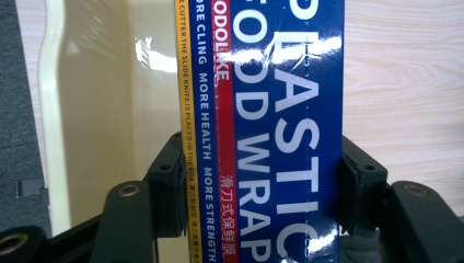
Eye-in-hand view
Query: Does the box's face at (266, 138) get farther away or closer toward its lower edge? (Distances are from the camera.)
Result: Farther away
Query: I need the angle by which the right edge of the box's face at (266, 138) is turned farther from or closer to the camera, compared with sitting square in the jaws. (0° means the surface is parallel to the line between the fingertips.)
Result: 4 degrees farther
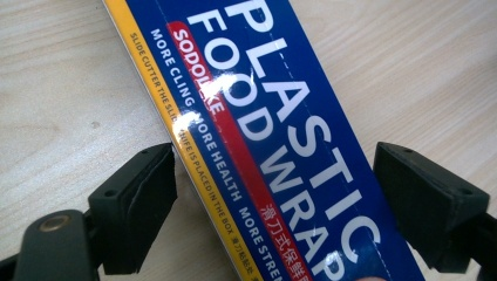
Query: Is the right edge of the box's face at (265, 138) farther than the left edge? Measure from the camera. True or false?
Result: True
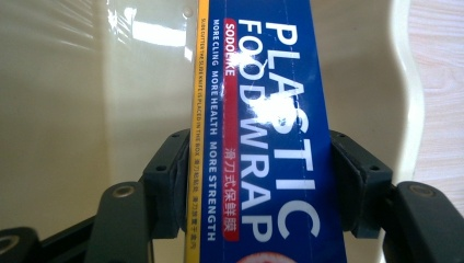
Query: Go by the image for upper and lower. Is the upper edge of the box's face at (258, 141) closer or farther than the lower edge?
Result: Farther
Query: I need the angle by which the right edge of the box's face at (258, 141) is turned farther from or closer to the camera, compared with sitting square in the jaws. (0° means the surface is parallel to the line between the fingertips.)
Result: 6 degrees farther
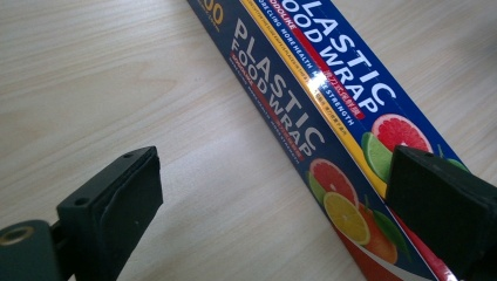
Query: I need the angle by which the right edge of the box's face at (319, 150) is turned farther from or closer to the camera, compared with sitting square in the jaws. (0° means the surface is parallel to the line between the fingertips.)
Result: 56 degrees closer
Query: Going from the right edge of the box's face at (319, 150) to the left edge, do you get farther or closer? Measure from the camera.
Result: Farther
